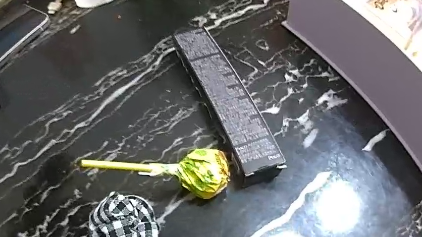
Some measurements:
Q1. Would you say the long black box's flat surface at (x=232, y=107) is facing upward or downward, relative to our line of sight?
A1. up

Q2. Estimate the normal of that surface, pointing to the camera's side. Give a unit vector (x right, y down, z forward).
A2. (0.00, -0.55, -0.84)

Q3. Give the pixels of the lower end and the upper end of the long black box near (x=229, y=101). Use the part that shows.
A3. (x=268, y=178) and (x=183, y=28)

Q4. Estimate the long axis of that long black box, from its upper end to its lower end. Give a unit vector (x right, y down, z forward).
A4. (0.38, 0.77, -0.51)

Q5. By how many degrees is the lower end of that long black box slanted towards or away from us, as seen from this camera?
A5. towards by 34°

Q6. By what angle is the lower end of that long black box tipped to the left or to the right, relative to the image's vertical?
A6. right by 30°

